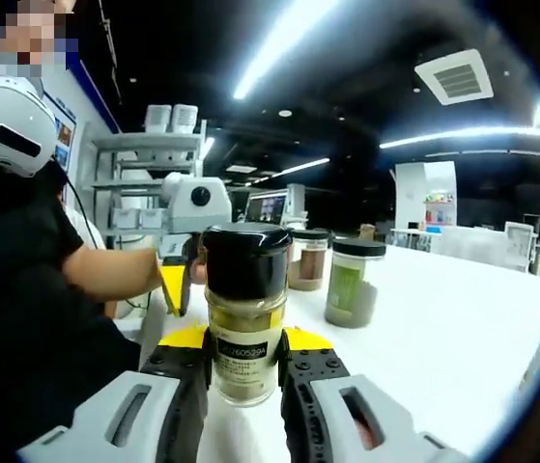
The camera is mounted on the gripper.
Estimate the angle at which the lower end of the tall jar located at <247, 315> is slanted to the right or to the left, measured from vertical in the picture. left by 2 degrees
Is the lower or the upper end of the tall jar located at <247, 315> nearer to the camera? upper
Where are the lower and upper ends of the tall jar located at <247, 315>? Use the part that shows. <244, 406> and <249, 223>
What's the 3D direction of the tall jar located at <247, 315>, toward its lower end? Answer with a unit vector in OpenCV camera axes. (-0.03, 0.99, 0.13)
